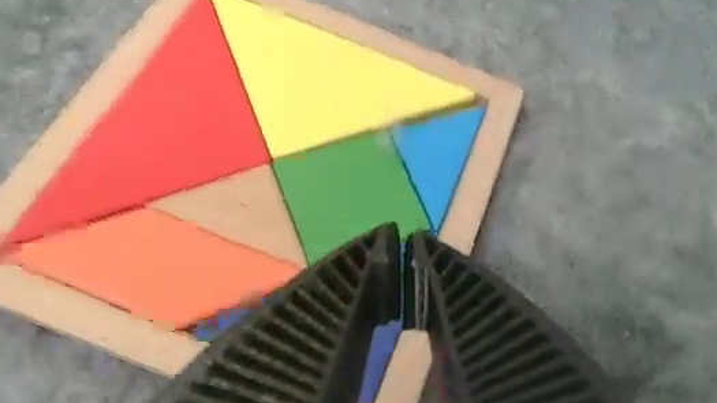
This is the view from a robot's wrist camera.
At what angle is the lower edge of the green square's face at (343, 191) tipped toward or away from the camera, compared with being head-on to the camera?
21 degrees toward
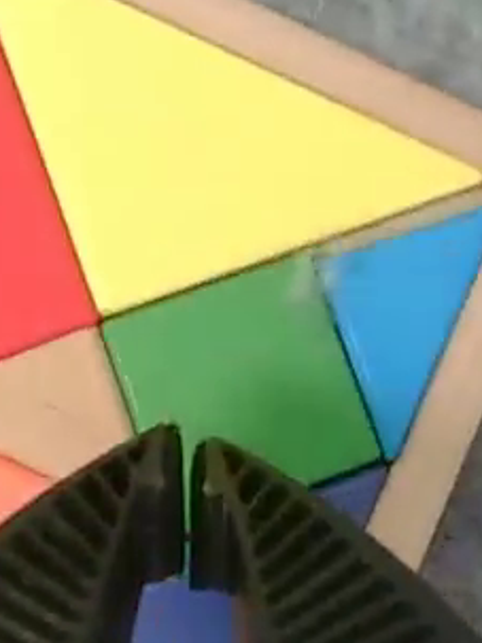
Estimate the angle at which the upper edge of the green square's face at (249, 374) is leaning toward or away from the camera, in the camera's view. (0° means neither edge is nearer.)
4 degrees away
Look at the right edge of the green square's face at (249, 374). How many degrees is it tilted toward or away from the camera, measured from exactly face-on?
4 degrees away
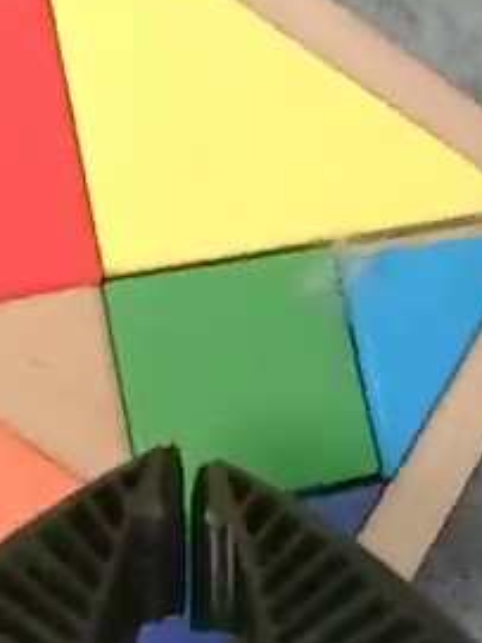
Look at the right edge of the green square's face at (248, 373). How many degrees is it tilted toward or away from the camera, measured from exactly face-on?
11 degrees away
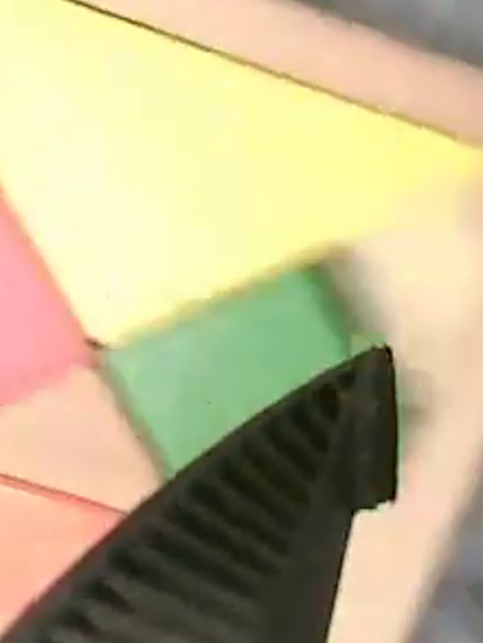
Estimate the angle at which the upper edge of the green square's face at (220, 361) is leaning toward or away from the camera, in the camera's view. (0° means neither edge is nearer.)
21 degrees toward
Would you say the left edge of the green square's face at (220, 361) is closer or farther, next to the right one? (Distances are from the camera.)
Farther
